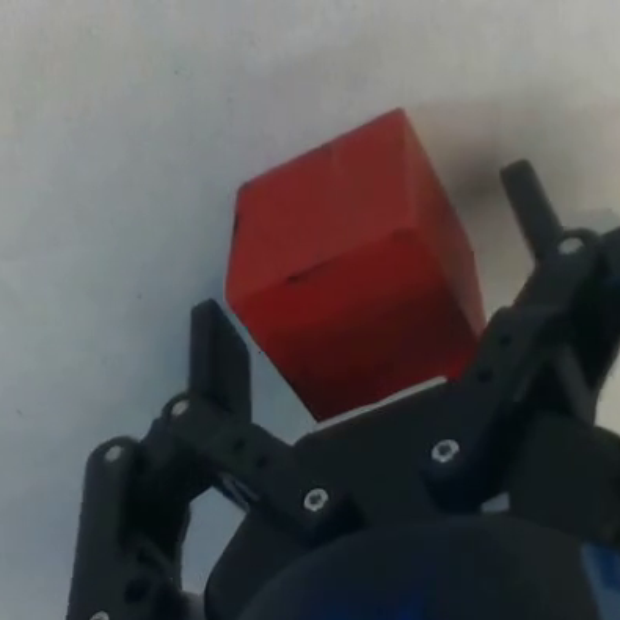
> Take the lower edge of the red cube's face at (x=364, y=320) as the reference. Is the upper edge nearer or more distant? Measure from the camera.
Nearer.
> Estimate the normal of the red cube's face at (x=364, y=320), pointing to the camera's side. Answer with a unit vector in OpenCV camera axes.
x=-0.01, y=0.65, z=-0.76
